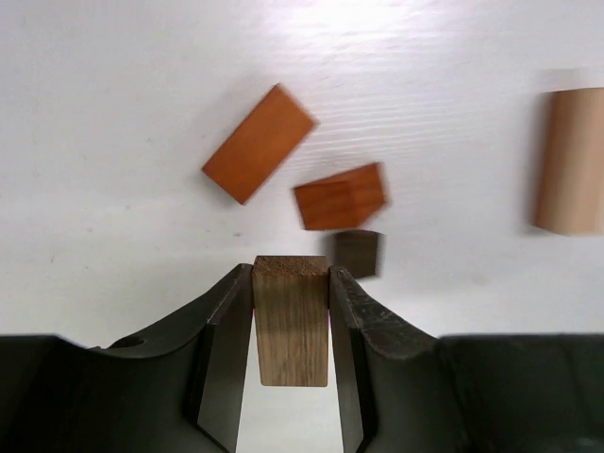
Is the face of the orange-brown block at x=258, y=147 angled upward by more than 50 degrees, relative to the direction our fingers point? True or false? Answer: false
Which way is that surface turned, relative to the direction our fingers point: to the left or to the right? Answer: right
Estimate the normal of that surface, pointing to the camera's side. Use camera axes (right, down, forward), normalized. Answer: [0.13, 0.27, -0.95]
